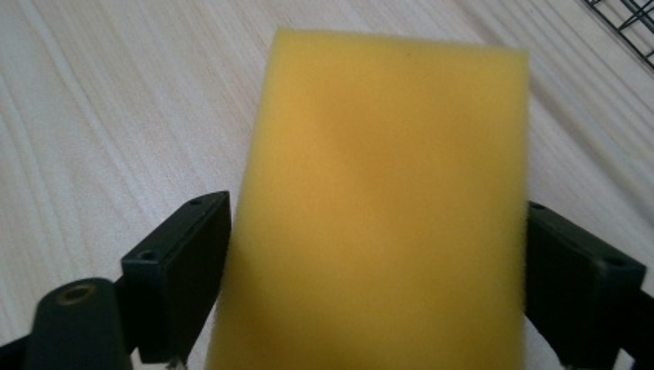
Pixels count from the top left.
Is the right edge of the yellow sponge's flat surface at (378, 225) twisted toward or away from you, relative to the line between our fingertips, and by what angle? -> Toward me by 3°
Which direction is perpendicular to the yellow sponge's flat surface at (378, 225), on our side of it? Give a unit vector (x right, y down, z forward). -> x=-0.05, y=-0.21, z=-0.98
